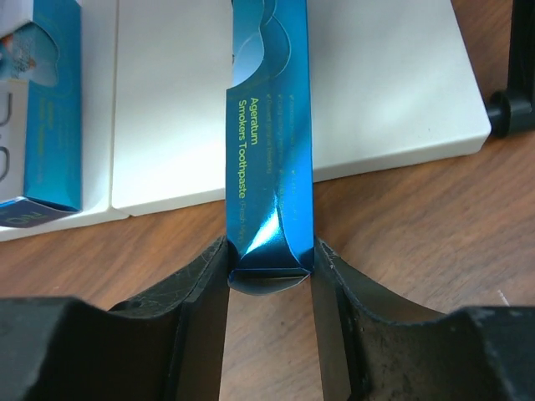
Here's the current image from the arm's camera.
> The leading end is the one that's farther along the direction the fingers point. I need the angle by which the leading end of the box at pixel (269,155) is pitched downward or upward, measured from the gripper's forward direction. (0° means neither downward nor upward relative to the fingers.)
Up by 30 degrees
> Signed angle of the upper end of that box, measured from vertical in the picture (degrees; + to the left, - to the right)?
-1
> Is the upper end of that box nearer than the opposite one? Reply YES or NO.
NO
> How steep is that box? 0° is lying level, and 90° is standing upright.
3 degrees
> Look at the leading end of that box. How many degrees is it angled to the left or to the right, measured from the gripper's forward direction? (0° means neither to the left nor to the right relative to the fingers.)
0 degrees
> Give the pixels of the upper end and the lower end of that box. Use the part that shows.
(271,0) and (267,293)
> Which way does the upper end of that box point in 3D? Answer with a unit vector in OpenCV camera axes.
x=0.01, y=-0.98, z=0.19
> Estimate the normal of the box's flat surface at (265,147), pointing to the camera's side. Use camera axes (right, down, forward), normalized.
x=-0.14, y=-0.19, z=-0.97
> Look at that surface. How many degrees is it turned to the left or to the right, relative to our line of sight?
Left by 9 degrees
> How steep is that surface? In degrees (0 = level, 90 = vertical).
10 degrees
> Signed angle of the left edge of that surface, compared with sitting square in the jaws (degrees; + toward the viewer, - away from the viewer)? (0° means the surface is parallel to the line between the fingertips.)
-7
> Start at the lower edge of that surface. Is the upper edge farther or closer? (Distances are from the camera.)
Farther
